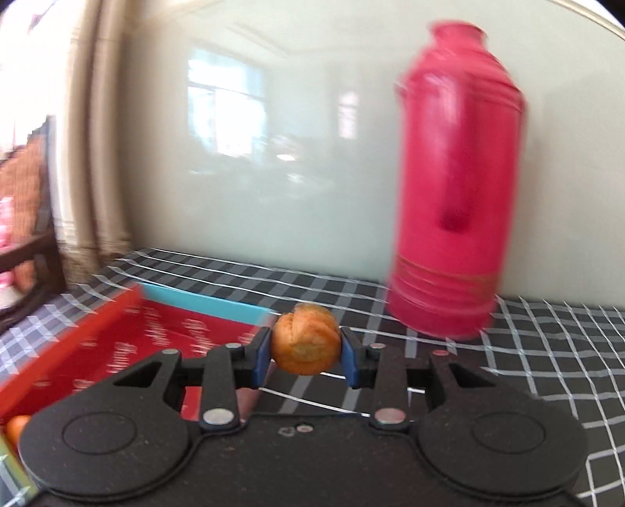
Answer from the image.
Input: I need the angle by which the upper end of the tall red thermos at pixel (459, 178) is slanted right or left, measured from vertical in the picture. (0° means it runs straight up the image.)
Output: Right by 3°
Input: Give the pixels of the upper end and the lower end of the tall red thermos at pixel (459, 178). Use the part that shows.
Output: (452, 20) and (435, 337)
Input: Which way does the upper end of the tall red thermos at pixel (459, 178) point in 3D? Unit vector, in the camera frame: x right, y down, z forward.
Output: x=-0.03, y=-0.93, z=-0.37
